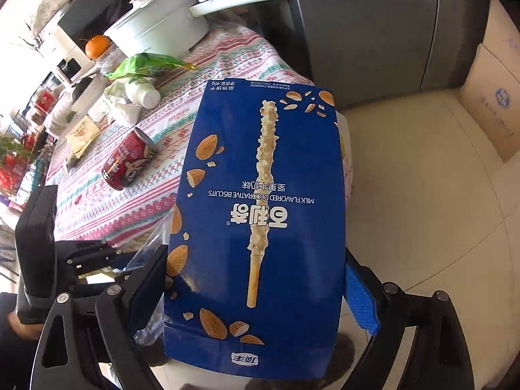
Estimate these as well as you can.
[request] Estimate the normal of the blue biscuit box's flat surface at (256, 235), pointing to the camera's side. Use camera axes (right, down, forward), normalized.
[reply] x=-0.01, y=-0.31, z=-0.95
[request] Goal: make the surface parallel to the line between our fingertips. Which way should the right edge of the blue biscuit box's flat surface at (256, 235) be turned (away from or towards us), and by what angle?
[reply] Turn it 3° away from us.
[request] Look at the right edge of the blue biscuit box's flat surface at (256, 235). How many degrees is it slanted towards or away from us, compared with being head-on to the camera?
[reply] 1° towards.
